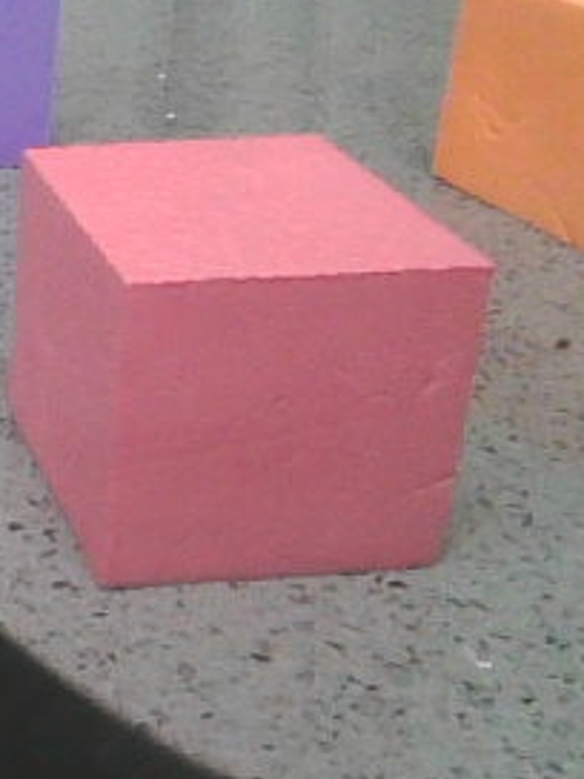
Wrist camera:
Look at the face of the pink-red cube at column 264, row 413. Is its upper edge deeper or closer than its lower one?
closer
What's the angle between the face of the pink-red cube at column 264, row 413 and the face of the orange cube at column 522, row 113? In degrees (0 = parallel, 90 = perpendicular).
79°
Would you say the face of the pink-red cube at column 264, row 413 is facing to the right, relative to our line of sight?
yes
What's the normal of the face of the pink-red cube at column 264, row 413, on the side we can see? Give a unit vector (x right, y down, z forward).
x=0.38, y=0.50, z=-0.78
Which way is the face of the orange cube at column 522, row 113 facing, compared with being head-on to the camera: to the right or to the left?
left
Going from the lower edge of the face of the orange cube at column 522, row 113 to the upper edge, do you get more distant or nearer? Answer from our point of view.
nearer
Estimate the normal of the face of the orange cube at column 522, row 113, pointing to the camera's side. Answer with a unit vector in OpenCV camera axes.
x=-0.83, y=0.21, z=-0.52
